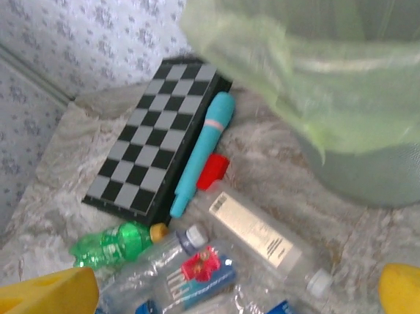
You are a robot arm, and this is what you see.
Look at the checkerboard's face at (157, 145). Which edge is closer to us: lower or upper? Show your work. Normal (right, down, forward): [-0.44, -0.48, -0.76]
Result: The lower edge.
